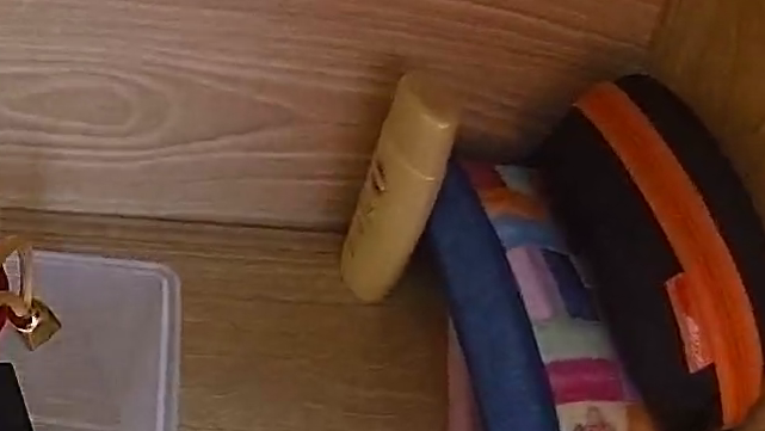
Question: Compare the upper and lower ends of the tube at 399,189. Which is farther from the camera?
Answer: The lower end

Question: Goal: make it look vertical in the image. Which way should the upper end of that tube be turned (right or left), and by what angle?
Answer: Turn it left by 19°

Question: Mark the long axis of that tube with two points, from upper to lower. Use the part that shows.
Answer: 434,77 and 357,300

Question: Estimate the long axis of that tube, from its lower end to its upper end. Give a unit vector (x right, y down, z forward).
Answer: [0.30, -0.78, -0.55]

